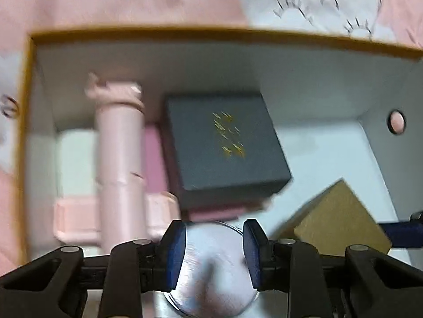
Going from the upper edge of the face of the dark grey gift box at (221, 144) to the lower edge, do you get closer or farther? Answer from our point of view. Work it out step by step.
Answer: Normal (right, down, forward): (0.24, -0.48, -0.84)
Result: closer
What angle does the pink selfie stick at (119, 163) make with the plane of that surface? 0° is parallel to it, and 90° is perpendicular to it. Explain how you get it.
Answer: Ends: lower (124, 252); upper (119, 74)
Axis, upper to lower (right, down, forward): (0.11, 0.95, -0.30)
Other normal: (0.24, -0.48, -0.84)
Result: 10°
